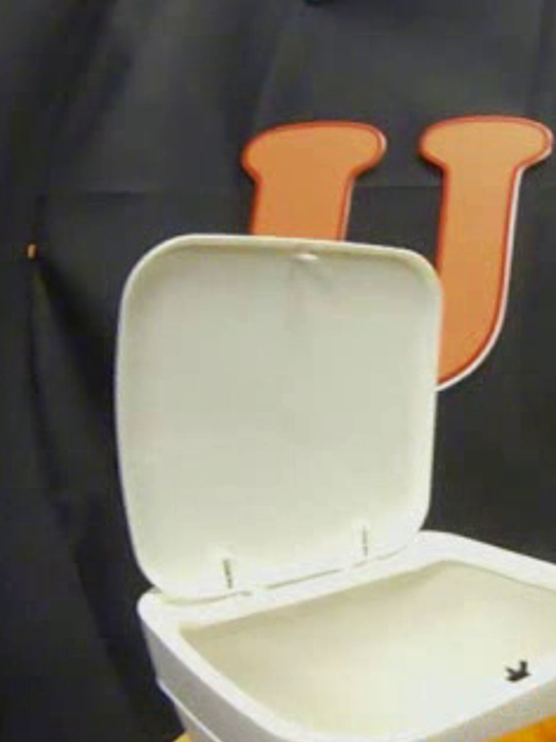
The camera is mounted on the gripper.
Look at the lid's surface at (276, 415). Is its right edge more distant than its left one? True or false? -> True
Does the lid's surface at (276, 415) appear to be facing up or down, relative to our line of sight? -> Down
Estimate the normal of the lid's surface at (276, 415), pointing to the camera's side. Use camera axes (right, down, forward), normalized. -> [0.47, 0.15, -0.87]
